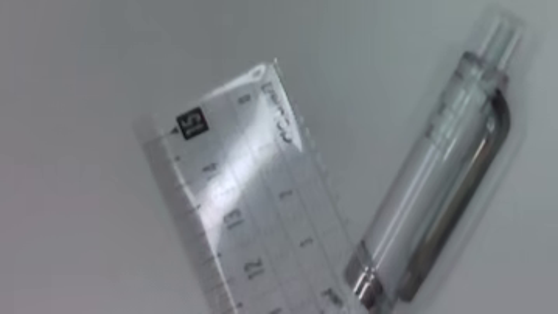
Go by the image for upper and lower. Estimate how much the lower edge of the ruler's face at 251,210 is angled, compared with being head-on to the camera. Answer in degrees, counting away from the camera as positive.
-4
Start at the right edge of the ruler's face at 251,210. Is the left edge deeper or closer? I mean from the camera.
Deeper
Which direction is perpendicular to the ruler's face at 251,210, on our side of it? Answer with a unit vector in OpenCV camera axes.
[-0.30, -0.11, -0.95]
